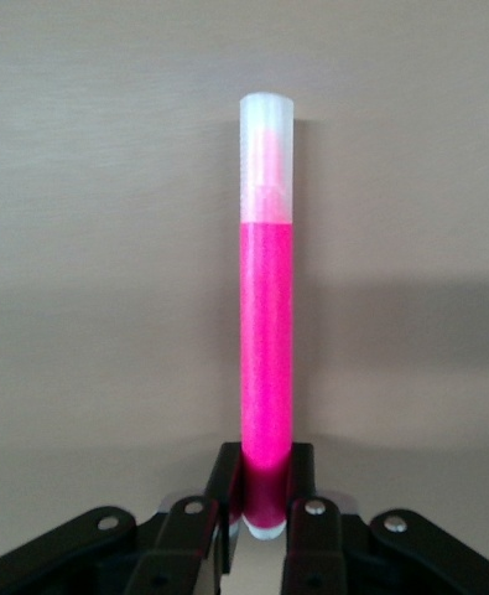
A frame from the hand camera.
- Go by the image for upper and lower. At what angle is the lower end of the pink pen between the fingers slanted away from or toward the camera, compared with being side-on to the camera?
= 10 deg away from the camera
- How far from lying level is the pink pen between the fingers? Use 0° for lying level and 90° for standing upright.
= 3 deg
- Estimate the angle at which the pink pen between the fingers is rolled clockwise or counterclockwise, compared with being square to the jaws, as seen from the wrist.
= 1 deg clockwise
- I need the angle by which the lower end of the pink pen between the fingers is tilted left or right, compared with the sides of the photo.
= 0 deg
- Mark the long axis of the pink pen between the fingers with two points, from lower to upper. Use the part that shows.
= (266, 538) and (266, 93)
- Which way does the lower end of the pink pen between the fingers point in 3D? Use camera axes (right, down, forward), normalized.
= x=0.01, y=0.99, z=0.11
